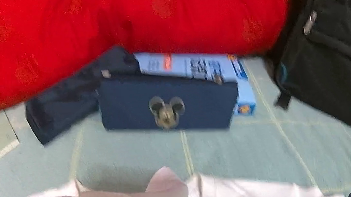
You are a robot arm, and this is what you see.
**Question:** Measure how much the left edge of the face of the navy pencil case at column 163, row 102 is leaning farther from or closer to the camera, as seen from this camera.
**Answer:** 0°.

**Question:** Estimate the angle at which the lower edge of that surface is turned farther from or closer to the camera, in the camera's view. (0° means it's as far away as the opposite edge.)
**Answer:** 22° farther.

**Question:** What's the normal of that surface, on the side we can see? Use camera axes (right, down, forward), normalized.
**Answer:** [0.05, 0.36, -0.93]

